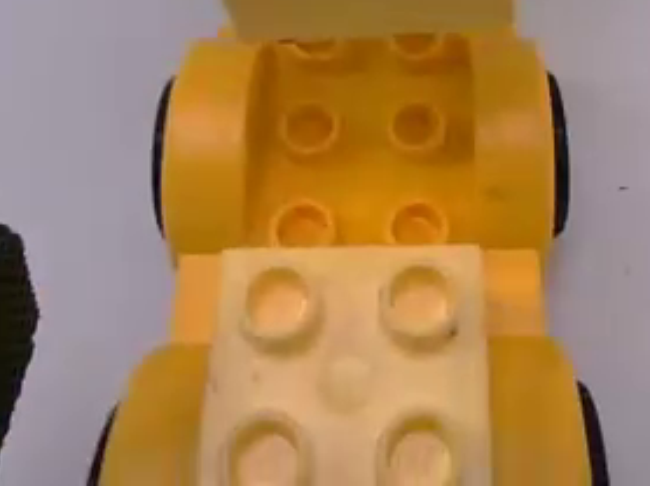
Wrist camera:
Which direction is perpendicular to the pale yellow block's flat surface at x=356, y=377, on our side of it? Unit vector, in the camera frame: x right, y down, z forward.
[-0.06, -0.39, -0.92]
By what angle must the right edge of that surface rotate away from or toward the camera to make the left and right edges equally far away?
turn it 2 deg away from the camera
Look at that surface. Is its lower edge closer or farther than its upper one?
closer
